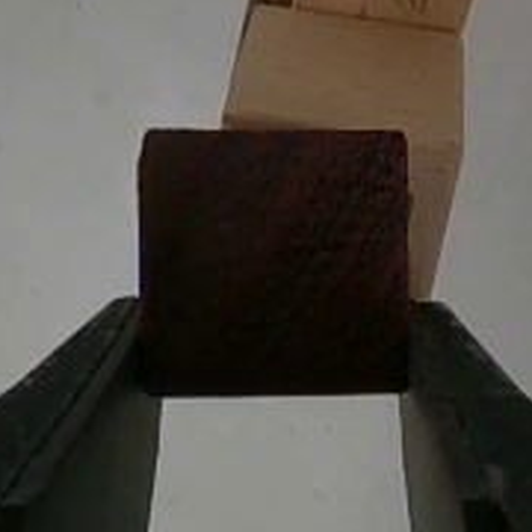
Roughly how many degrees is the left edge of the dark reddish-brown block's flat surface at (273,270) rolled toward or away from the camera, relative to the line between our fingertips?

Toward by 2 degrees.

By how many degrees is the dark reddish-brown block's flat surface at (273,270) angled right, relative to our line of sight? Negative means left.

-1

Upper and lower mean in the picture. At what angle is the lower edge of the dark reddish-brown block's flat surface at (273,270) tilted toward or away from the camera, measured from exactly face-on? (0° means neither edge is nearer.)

Away by 7 degrees.

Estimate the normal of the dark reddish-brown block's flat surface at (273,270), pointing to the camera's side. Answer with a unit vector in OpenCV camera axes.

(-0.02, 0.11, -0.99)

